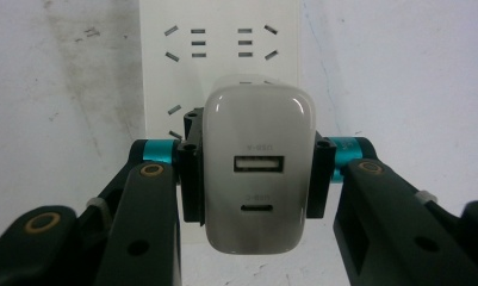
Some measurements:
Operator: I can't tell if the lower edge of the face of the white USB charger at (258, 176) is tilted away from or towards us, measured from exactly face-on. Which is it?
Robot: Away from us
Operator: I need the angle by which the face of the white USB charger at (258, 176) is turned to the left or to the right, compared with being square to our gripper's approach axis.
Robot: 2 degrees to the left
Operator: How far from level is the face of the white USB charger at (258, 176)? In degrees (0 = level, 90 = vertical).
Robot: 12 degrees
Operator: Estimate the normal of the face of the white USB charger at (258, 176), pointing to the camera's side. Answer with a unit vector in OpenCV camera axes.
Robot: (0.03, 0.28, -0.96)
